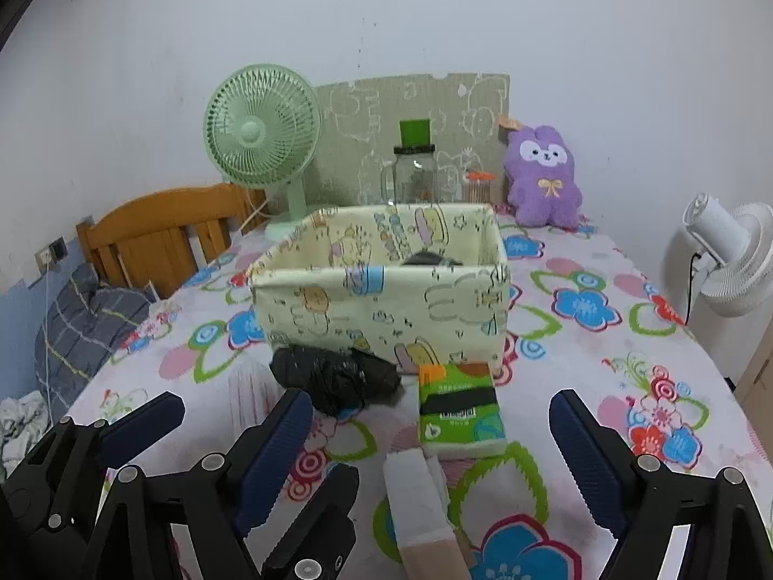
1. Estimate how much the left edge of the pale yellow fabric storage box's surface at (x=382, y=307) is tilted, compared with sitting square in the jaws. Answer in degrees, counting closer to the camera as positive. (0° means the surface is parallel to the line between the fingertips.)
-4
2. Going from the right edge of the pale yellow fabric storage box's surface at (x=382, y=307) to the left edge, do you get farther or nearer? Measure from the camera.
Farther.
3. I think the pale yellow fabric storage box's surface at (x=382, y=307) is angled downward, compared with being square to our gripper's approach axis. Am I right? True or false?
True.
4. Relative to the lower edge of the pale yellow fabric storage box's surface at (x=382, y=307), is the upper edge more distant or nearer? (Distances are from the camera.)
Nearer.
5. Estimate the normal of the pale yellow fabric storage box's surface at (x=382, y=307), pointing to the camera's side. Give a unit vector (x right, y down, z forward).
x=-0.18, y=0.50, z=-0.85
